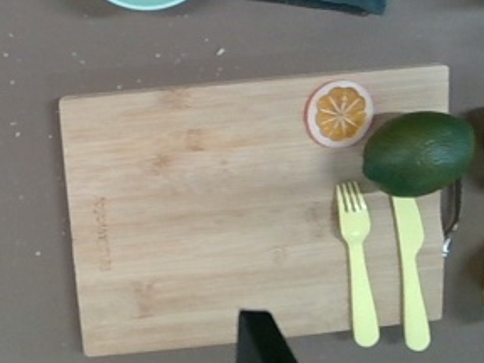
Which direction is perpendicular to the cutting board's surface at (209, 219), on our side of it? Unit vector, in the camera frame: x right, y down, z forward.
(0.24, 0.33, -0.91)

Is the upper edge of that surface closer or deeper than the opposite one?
closer

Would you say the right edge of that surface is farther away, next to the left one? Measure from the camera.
yes

